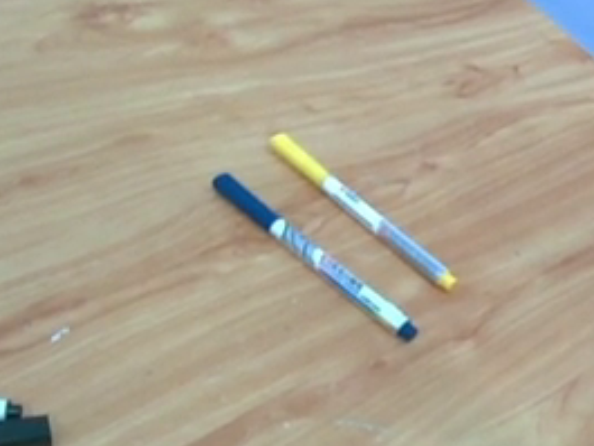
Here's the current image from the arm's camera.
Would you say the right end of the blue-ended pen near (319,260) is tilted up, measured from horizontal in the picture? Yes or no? No.
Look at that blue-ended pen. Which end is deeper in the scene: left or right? Left.
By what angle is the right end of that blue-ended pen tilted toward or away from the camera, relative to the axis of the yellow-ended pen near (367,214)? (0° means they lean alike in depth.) 0°.
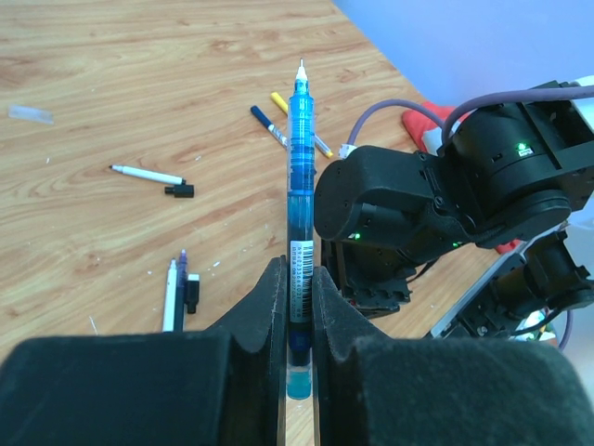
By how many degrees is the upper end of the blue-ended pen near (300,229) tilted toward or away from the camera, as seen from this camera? 1° toward.
